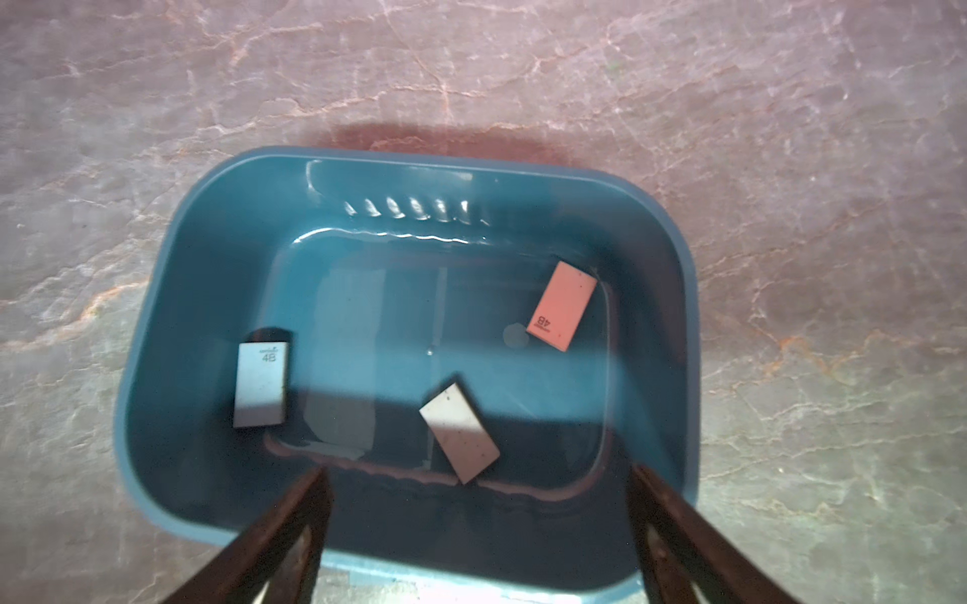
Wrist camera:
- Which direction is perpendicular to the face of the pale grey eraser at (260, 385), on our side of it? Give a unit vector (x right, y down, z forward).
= [0.20, -0.18, -0.96]
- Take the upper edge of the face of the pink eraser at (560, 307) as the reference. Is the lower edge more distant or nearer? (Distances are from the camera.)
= Nearer
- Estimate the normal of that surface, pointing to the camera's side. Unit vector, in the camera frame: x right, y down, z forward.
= [-0.05, -0.22, -0.98]
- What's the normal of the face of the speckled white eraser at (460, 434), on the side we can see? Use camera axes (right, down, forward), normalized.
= [-0.03, -0.20, -0.98]
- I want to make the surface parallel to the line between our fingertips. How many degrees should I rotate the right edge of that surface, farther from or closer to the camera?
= Turn it farther from the camera by 3 degrees
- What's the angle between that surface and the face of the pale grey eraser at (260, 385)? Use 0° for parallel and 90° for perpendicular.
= 14 degrees
